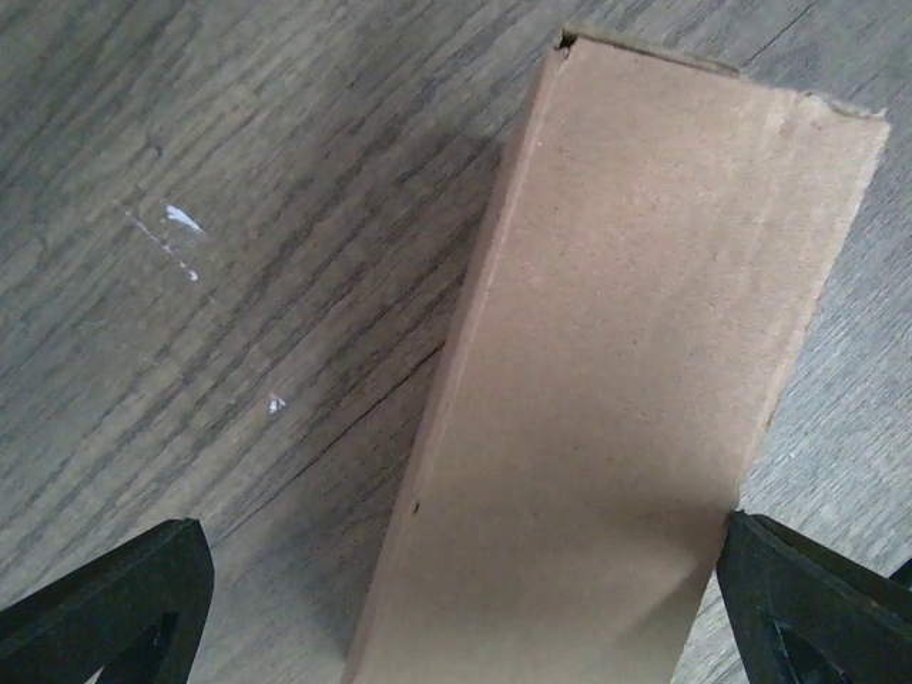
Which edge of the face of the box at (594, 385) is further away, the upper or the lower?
The lower edge
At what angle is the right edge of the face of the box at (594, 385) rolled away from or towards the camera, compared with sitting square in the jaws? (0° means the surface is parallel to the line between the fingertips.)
Towards the camera by 2 deg
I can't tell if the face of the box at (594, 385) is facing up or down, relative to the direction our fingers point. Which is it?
Up
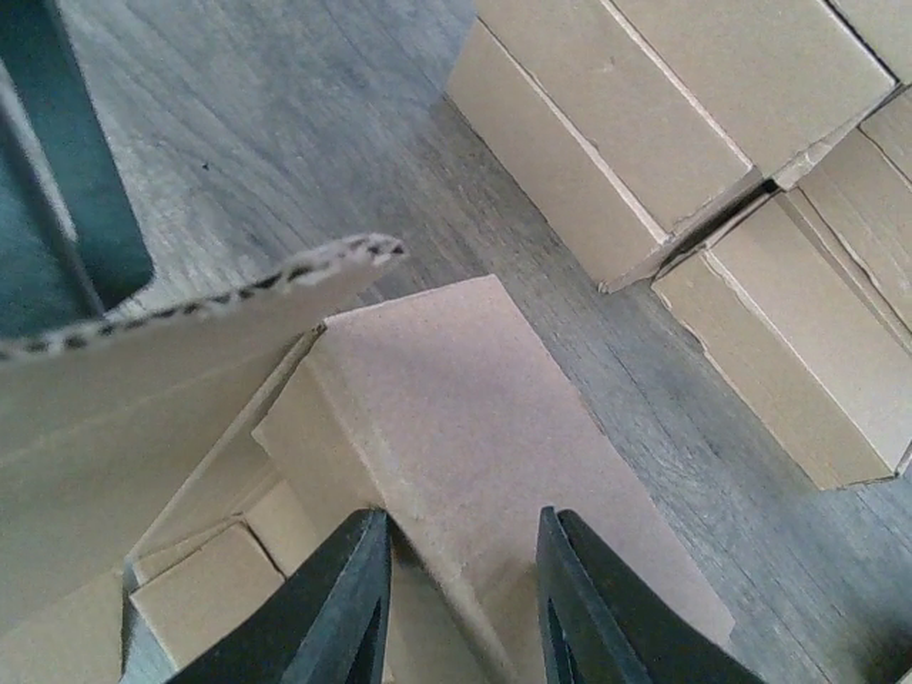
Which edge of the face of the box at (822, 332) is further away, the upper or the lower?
The upper edge
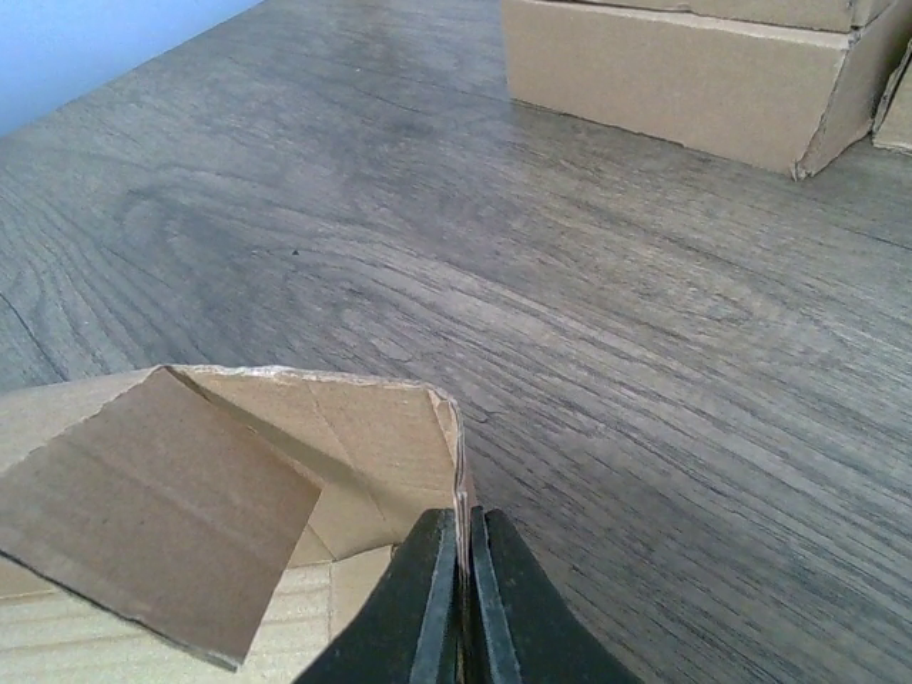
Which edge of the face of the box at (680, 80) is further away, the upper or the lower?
The lower edge
